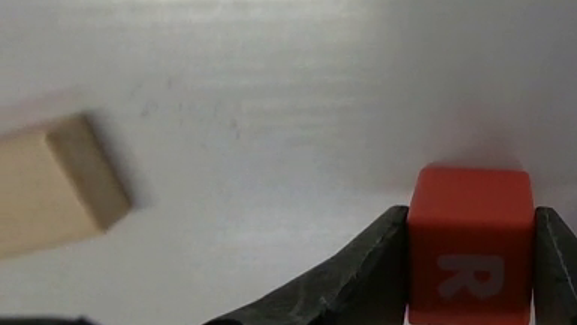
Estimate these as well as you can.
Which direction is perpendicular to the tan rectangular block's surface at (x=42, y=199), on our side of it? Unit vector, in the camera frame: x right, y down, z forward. [-0.26, 0.37, -0.89]
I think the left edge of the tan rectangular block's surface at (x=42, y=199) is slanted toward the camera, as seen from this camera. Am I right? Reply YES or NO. NO
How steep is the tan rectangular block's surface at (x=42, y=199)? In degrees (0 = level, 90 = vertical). 1°
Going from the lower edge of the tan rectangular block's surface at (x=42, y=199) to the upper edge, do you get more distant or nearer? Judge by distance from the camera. nearer
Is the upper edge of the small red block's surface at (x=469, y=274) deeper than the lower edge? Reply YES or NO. NO
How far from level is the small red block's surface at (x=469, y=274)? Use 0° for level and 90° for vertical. 2°
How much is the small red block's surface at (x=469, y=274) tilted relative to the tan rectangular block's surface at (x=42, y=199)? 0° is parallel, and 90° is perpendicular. 2°
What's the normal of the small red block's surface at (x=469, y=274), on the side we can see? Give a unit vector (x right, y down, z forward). [-0.27, 0.34, -0.90]
